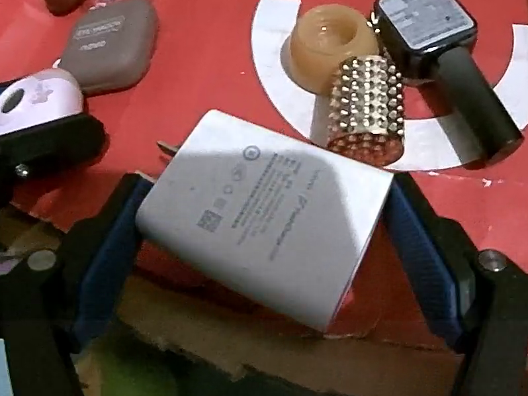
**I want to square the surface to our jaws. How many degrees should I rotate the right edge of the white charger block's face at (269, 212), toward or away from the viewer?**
turn it away from the viewer by 7°

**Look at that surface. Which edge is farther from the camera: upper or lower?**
the upper edge

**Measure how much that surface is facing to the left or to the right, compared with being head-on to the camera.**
to the left by 7°

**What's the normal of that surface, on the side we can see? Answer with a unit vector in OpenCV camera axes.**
(-0.13, -0.39, -0.91)

